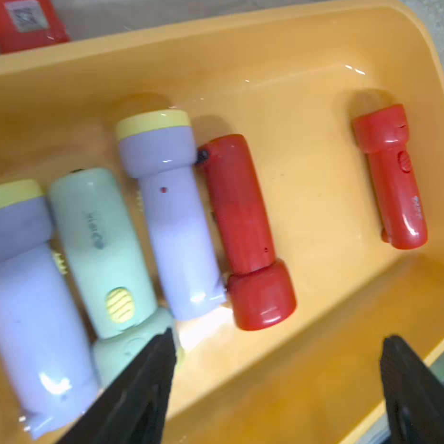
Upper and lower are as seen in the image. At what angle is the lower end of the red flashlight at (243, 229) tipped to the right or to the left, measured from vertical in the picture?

14 degrees to the right

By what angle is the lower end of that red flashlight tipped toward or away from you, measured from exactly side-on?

4 degrees away from me

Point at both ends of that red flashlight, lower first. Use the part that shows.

(267, 327) and (220, 137)

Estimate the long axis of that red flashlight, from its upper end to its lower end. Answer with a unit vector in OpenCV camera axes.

(0.26, 0.97, 0.02)

